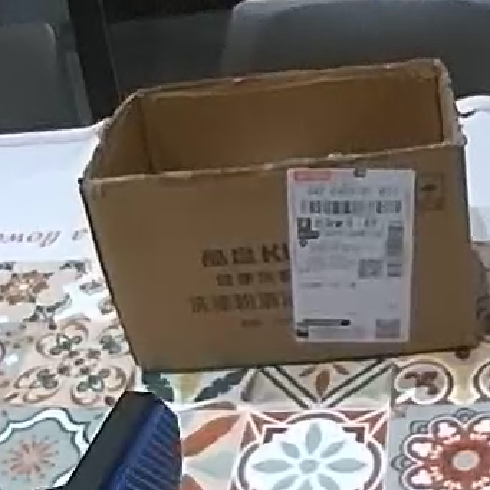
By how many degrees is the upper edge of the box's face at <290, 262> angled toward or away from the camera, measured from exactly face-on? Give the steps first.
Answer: Normal (right, down, forward): [-0.12, 0.54, -0.83]
Result: 34 degrees toward.
